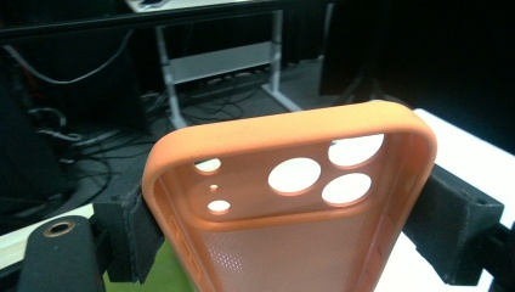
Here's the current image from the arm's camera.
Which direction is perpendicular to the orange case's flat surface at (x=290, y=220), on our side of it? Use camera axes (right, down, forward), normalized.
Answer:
x=0.05, y=0.55, z=-0.83
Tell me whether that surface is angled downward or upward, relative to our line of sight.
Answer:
down
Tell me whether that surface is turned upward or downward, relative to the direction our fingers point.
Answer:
down
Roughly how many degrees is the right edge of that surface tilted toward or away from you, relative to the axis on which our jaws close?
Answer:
away by 3 deg
